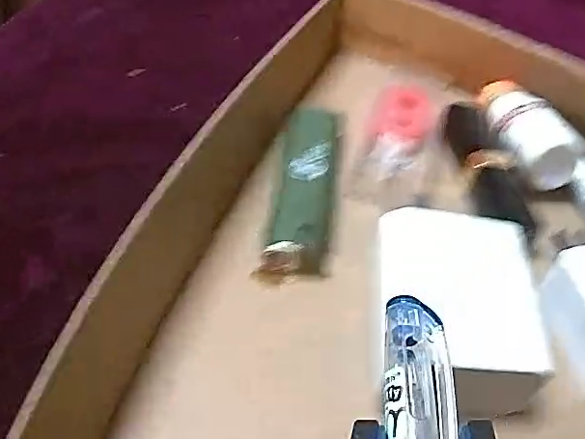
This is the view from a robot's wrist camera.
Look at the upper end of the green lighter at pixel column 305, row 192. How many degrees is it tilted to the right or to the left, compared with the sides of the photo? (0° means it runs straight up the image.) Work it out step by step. Ends: upper column 315, row 107; lower column 296, row 278
Result: To the right by 7 deg
